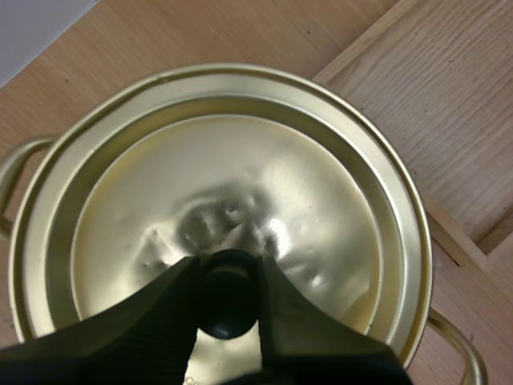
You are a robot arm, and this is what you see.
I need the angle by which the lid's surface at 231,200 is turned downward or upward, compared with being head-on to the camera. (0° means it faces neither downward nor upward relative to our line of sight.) 4° down.
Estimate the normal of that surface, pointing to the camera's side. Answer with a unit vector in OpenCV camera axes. [0.03, 0.04, -1.00]
